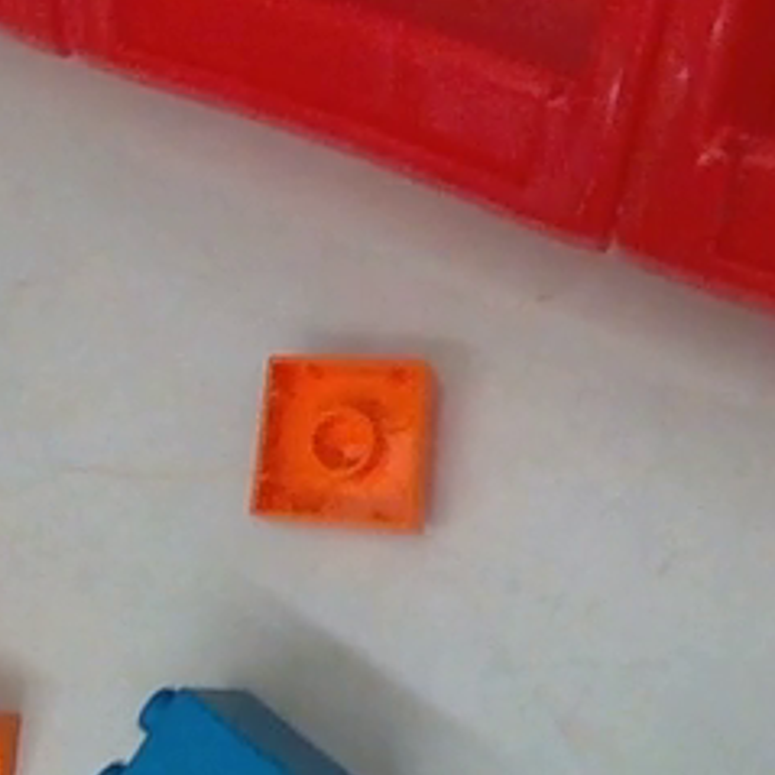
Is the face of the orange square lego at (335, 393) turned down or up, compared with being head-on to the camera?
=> up
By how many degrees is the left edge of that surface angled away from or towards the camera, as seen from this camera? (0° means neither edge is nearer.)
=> 14 deg away from the camera
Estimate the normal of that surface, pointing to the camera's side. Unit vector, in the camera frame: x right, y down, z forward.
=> (-0.20, -0.14, -0.97)
